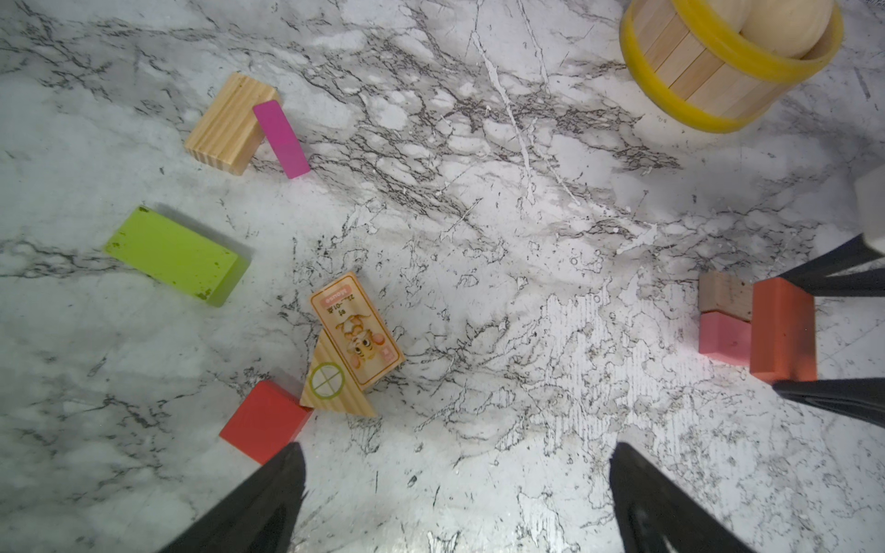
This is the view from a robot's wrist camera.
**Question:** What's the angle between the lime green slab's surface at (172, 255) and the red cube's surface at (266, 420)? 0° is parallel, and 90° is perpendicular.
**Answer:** 2°

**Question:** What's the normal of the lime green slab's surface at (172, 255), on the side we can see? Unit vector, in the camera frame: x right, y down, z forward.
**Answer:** x=0.15, y=-0.26, z=-0.95

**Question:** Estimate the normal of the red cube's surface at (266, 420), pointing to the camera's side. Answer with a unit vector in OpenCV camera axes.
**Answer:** x=0.17, y=-0.27, z=-0.95

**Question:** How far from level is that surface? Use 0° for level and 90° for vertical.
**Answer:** 2°

